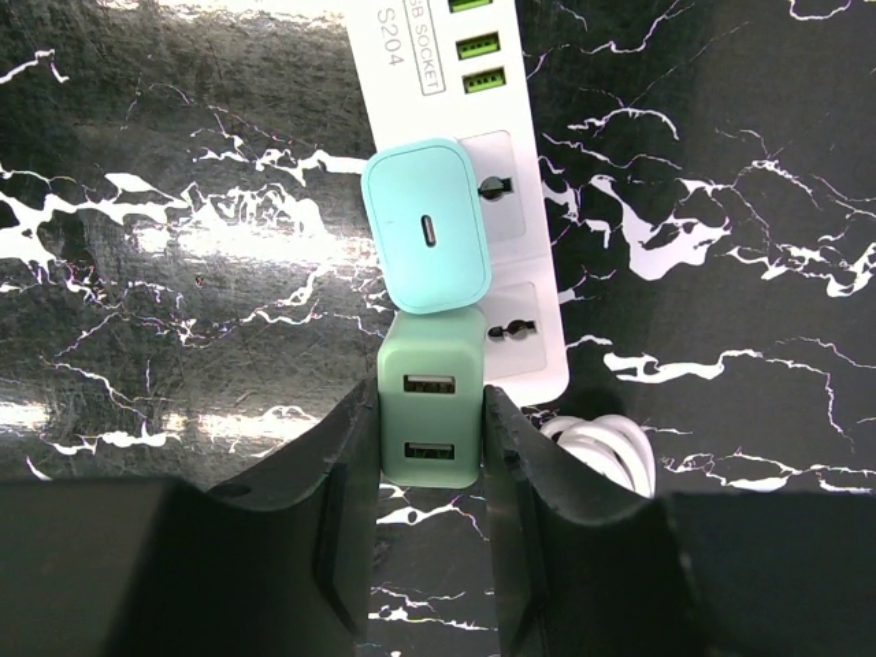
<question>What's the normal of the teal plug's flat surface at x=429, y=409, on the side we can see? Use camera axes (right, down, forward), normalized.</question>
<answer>(-0.12, 0.23, -0.97)</answer>
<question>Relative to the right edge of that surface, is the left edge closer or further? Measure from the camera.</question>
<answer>further</answer>
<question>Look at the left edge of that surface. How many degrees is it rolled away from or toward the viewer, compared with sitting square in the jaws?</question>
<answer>6° away</answer>
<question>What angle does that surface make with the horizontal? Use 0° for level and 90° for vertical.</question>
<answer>11°</answer>
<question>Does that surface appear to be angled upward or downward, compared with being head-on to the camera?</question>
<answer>down</answer>
